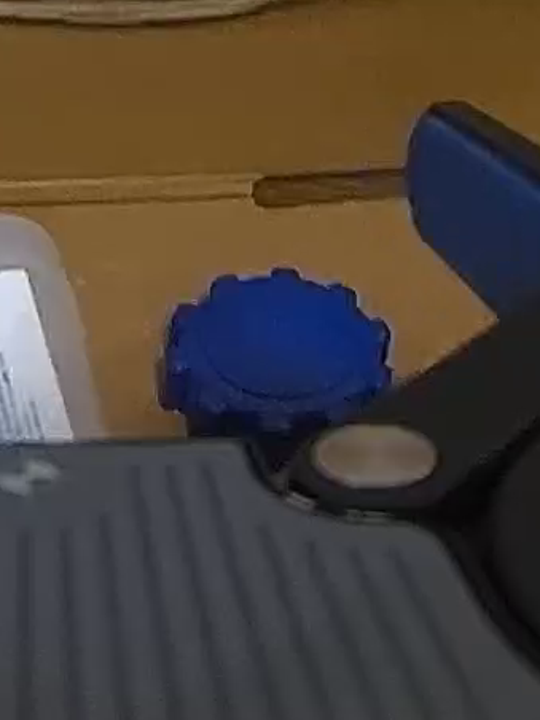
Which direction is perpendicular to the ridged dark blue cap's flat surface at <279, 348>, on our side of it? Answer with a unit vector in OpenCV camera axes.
x=0.09, y=-0.65, z=-0.75
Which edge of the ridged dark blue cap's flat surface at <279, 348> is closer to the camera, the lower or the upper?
the lower edge
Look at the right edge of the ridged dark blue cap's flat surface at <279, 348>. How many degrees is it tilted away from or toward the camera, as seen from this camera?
7 degrees away from the camera
